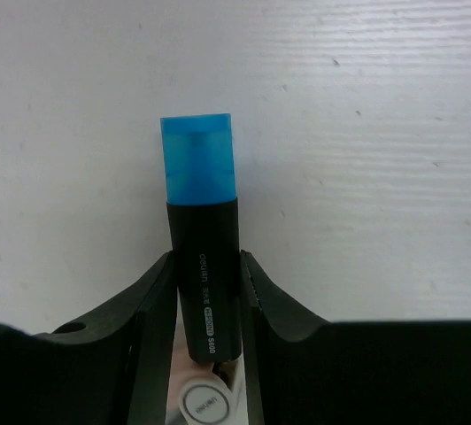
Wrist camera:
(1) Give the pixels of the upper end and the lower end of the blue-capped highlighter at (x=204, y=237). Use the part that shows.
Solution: (x=196, y=115) and (x=214, y=363)
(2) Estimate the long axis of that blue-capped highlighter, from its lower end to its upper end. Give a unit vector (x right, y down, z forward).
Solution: [-0.05, -0.97, -0.25]
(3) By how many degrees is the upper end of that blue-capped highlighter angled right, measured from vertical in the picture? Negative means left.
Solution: -4
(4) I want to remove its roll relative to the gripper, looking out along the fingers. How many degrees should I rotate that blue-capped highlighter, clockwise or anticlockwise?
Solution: turn it 3° clockwise
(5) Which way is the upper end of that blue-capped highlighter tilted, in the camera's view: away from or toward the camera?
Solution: toward the camera
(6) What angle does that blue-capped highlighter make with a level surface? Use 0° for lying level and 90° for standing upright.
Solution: 1°
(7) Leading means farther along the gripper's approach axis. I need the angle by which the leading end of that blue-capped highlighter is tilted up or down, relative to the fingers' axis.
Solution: 55° up
